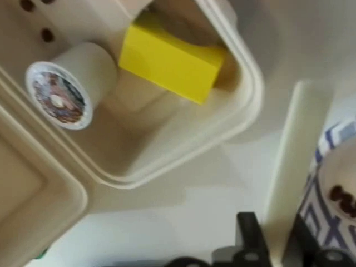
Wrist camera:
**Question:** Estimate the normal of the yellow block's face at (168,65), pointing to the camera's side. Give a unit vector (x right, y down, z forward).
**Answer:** (-0.24, 0.48, -0.85)

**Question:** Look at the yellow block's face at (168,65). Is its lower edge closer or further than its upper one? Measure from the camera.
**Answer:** further

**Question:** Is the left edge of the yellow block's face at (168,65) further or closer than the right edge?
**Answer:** further

